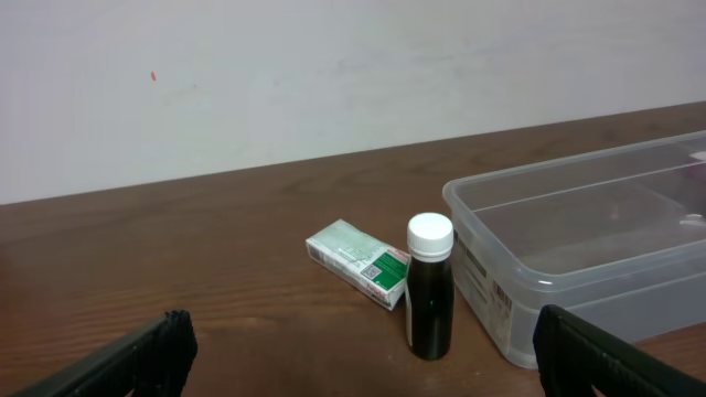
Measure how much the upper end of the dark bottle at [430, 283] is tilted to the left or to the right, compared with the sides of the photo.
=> 2 deg to the right
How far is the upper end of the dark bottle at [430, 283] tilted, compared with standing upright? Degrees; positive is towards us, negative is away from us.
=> -7
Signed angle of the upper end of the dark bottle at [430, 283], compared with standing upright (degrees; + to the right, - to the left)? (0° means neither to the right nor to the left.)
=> 1
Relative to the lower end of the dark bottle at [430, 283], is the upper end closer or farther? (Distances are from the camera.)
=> Closer
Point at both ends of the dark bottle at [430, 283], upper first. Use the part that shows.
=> [432, 213] and [428, 360]
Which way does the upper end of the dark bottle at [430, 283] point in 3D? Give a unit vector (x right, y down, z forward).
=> x=-0.07, y=-0.91, z=-0.40
